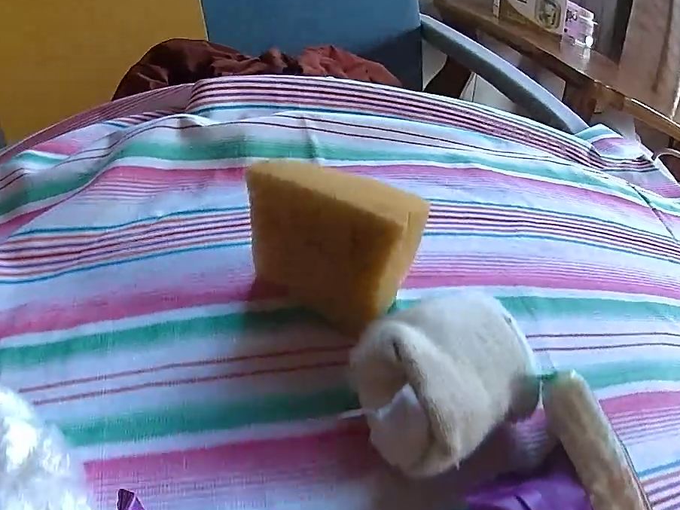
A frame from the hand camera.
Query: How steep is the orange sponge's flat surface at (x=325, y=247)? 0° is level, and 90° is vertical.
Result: 81°
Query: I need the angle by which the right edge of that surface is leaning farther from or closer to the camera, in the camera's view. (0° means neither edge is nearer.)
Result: 33° closer
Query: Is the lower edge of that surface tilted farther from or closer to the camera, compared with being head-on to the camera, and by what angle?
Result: 25° farther
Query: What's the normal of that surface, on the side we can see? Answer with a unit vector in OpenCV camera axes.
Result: (-0.49, 0.38, -0.79)
